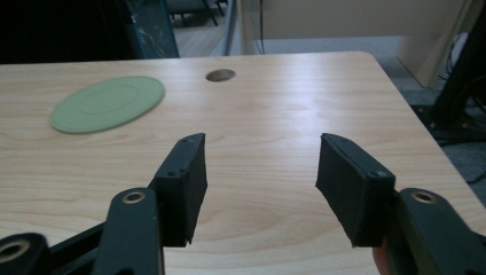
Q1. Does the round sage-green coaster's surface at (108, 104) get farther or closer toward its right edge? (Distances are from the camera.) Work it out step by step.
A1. Normal (right, down, forward): x=-0.09, y=-0.78, z=-0.62
Result: Closer

